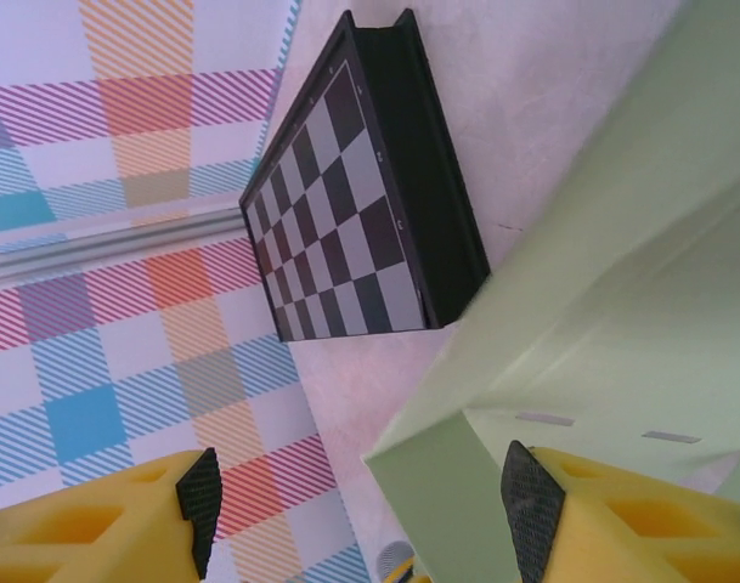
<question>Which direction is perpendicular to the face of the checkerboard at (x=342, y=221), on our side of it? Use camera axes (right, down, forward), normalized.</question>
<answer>x=-0.86, y=0.26, z=-0.43</answer>
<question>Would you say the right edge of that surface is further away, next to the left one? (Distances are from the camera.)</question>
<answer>Nope.</answer>
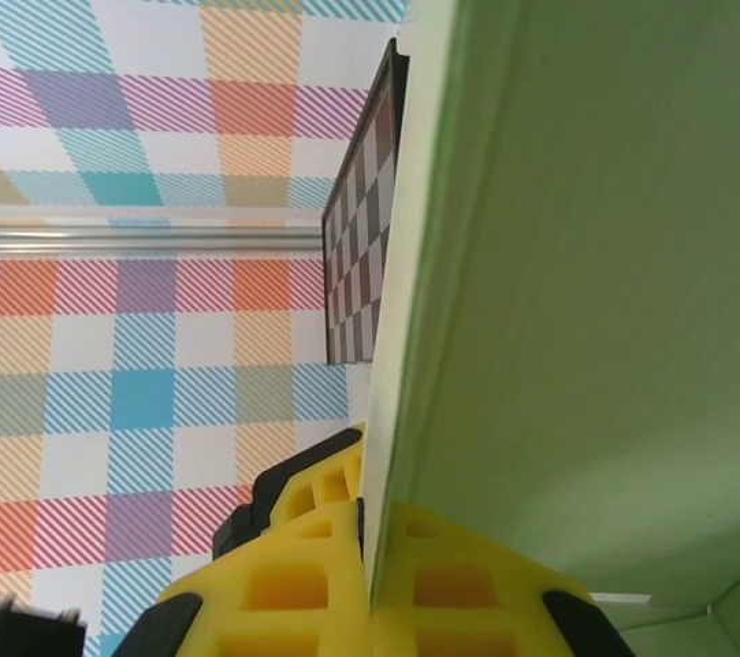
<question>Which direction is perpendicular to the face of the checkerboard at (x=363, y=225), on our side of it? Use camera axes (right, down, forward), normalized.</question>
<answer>x=-0.98, y=0.03, z=-0.21</answer>
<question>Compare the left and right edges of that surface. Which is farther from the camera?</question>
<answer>Left.</answer>
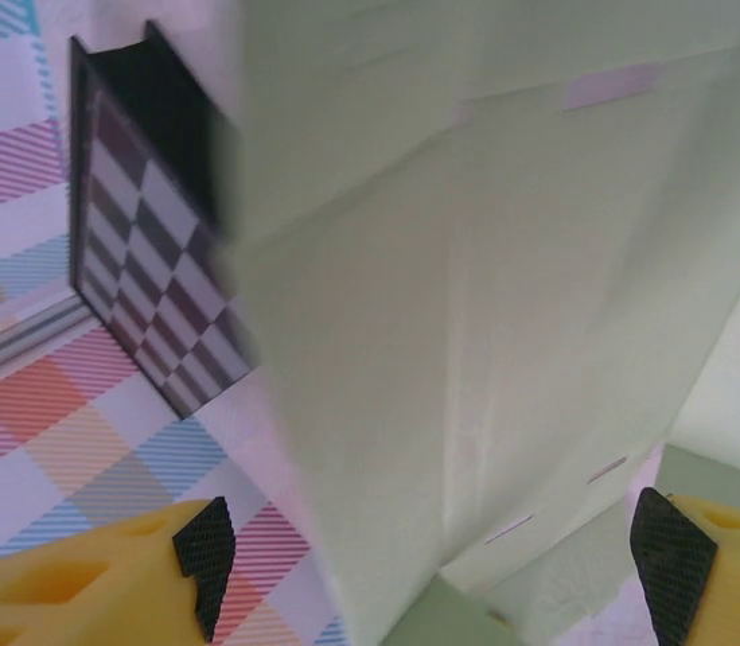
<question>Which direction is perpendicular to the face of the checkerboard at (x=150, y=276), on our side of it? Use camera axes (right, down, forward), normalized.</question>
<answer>x=-0.66, y=0.54, z=-0.53</answer>
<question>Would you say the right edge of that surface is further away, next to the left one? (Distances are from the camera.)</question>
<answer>Nope.</answer>
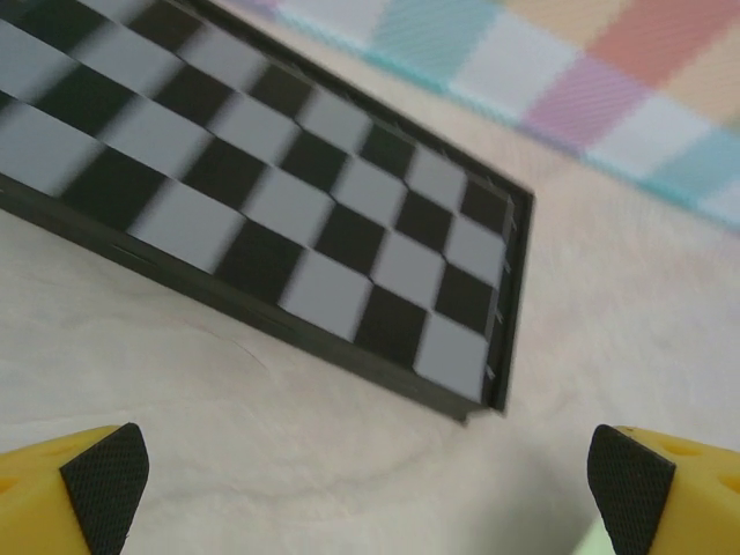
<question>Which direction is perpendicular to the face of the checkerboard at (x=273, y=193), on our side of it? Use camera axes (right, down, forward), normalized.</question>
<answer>x=0.39, y=-0.41, z=-0.82</answer>
